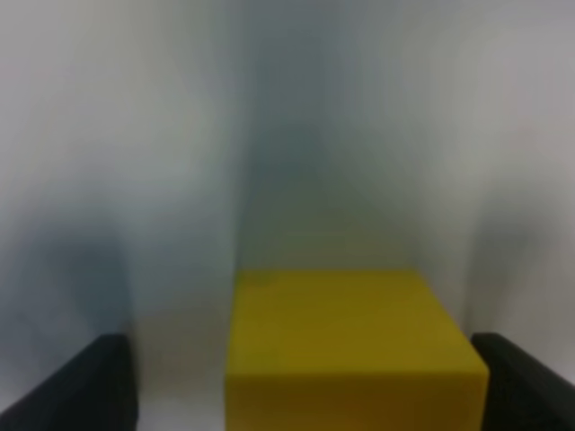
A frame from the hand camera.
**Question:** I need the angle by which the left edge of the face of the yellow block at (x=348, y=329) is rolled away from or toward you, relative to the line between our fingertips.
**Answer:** 2° toward me.

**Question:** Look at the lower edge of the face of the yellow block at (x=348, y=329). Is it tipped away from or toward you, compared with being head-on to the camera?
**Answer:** Toward me.

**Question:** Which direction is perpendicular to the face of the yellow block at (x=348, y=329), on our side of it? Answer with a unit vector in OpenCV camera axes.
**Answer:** [0.03, -0.96, -0.28]

